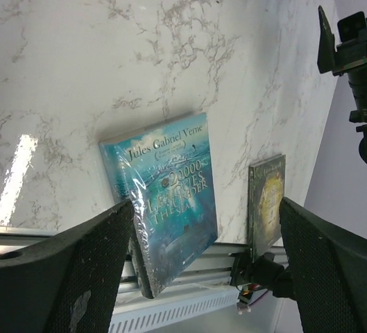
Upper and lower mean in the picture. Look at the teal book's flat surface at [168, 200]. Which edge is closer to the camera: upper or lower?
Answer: Upper.
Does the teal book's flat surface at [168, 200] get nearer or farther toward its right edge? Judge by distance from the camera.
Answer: Farther.
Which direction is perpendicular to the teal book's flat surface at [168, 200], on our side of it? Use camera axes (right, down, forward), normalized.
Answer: [0.72, 0.16, -0.67]
